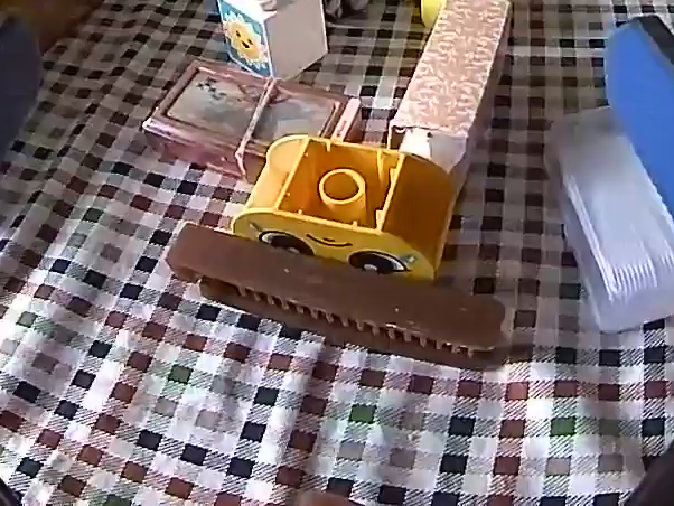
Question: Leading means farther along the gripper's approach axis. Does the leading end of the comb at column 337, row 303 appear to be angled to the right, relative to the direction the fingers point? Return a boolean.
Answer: false

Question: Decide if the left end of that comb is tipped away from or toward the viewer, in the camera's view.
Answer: away

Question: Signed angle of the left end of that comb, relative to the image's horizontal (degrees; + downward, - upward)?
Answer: -15

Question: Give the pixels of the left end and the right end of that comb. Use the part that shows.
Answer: column 169, row 248 and column 510, row 338

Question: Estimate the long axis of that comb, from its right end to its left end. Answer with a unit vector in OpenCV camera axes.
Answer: (-0.94, -0.26, 0.22)

